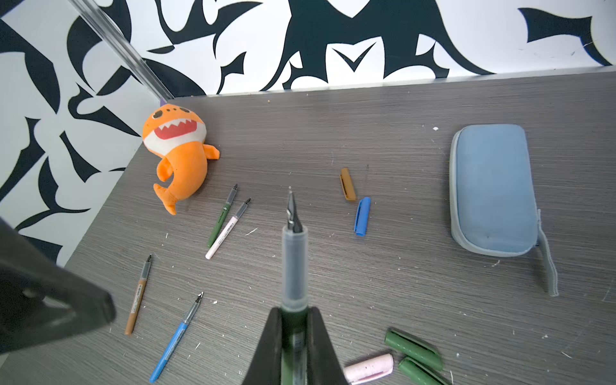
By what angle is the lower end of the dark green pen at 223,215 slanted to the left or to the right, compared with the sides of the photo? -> Left by 24°
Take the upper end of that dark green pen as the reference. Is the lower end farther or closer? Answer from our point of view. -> Closer
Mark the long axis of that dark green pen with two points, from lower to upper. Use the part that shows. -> 208,247 and 237,184
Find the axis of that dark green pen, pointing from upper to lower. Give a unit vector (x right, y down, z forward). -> (-0.27, 0.87, -0.41)
